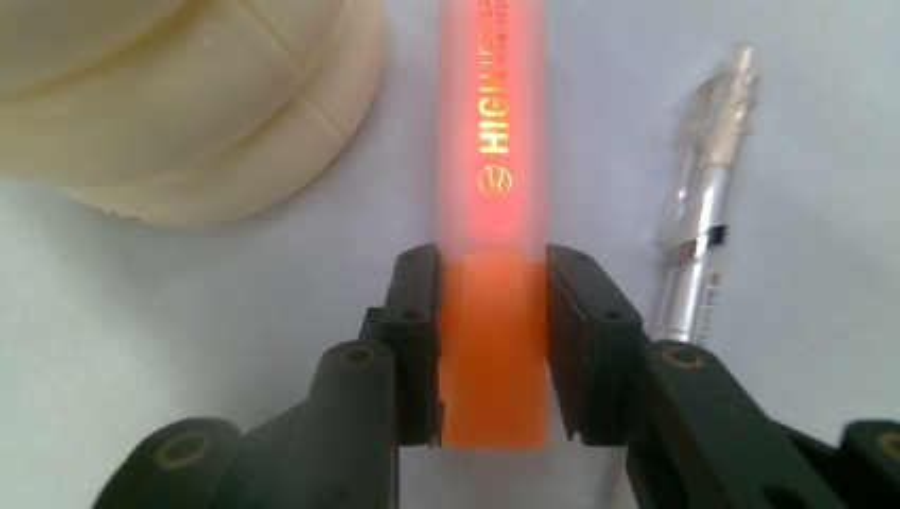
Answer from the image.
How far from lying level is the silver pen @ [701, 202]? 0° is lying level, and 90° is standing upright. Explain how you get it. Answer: Ends: lower [675, 343]; upper [730, 47]
Axis, upper to lower (right, down, forward): [-0.26, 0.95, -0.15]
Up: [-0.06, -0.17, -0.98]
Result: 0°
